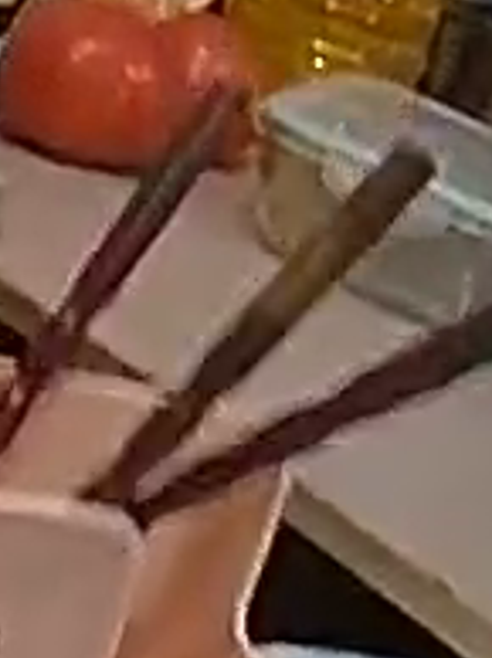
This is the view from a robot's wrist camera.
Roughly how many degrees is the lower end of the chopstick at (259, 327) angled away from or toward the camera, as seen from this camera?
4 degrees away from the camera
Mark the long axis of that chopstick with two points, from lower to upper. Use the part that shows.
(95, 505) and (423, 151)
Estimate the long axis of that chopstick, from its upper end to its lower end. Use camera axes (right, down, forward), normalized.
x=-0.68, y=0.73, z=0.08
